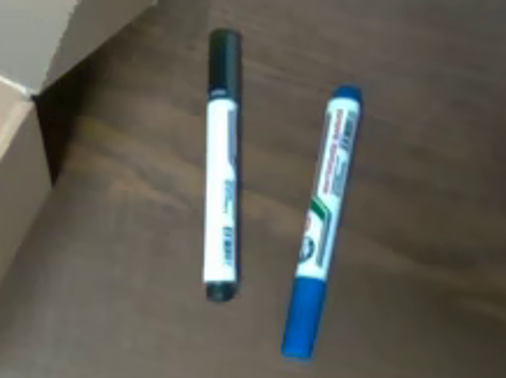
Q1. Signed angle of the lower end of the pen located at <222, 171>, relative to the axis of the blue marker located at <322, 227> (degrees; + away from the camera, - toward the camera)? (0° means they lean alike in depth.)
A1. -2

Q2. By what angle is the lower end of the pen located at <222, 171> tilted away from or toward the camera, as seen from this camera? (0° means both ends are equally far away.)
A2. 24° toward

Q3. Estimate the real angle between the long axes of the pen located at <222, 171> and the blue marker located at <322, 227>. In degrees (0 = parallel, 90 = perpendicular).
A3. 11°

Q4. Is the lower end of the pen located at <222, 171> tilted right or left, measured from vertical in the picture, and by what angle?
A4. 1° left

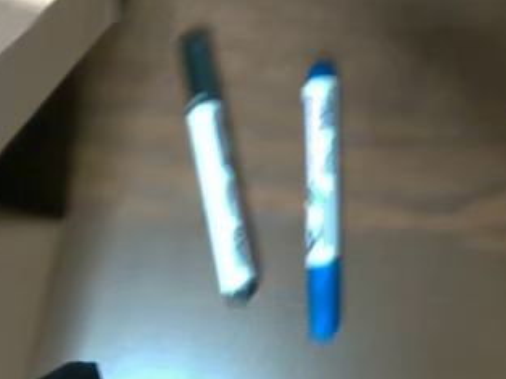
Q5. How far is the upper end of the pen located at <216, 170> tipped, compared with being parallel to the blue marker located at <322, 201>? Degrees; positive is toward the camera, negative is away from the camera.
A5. -3

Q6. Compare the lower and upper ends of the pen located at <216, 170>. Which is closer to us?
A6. lower

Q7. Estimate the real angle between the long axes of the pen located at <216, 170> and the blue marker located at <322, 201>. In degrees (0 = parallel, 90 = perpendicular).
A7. 10°

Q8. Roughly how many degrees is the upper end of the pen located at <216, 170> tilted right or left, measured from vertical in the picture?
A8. 10° left

